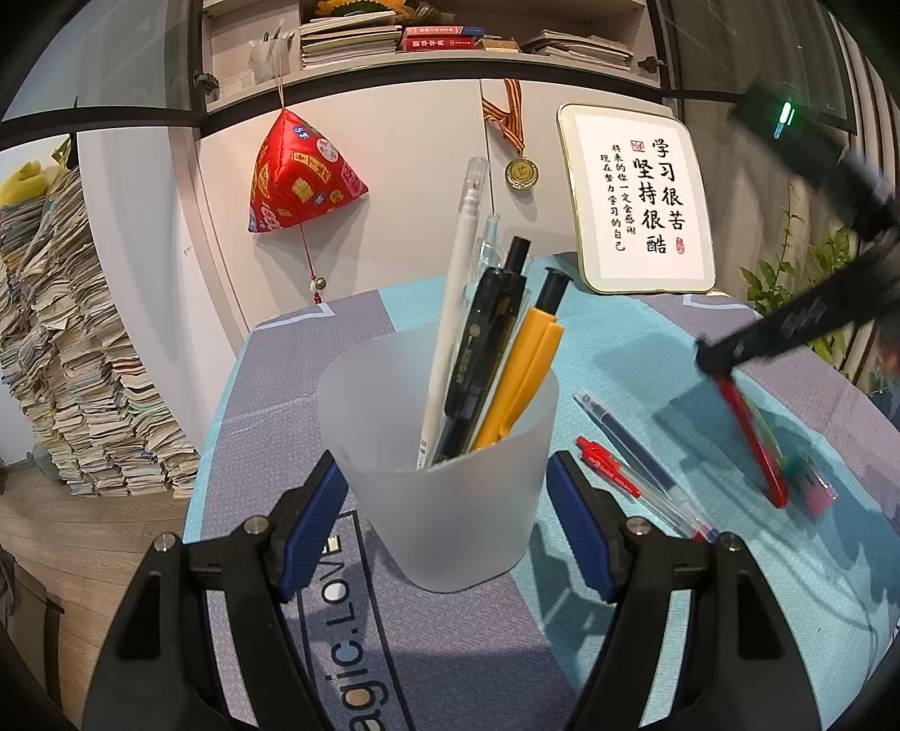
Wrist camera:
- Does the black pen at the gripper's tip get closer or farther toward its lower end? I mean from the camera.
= farther
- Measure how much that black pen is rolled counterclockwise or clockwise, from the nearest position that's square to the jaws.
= 15° CW
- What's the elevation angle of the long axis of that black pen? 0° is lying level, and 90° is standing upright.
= 63°
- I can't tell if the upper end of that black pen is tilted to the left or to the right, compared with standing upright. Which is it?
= right
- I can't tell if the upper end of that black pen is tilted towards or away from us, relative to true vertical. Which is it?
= away
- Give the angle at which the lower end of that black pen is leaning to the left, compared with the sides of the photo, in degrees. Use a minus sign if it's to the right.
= 17
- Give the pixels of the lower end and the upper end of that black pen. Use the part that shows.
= 444,467 and 516,236
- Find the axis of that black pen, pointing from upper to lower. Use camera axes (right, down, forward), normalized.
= (-0.26, 0.91, 0.31)
